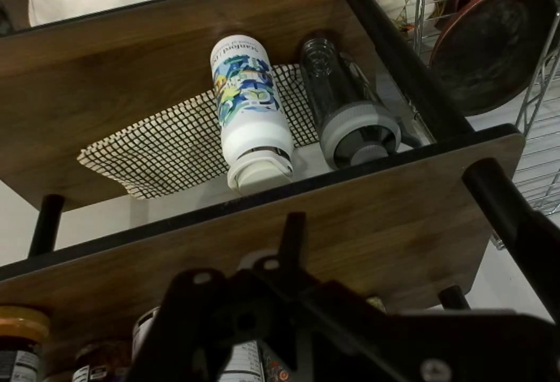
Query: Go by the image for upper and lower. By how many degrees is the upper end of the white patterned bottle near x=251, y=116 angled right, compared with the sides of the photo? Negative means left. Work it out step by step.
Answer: Ends: upper x=234, y=35; lower x=266, y=191
Result: -12
